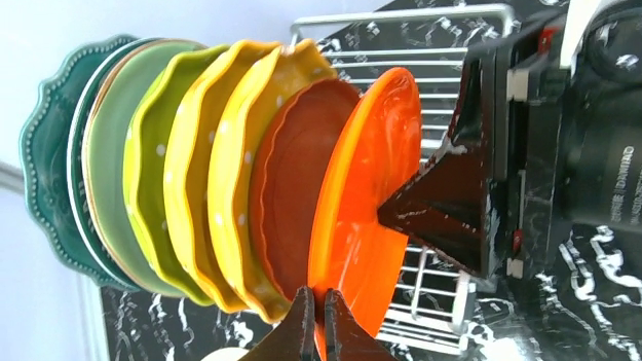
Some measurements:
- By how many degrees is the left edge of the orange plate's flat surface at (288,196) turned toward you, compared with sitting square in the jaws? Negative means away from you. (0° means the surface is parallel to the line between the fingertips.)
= 66
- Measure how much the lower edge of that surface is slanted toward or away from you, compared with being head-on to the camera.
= 4° away
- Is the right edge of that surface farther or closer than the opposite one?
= farther
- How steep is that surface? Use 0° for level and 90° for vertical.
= 86°
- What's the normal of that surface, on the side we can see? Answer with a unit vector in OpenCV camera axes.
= [0.90, 0.03, -0.43]
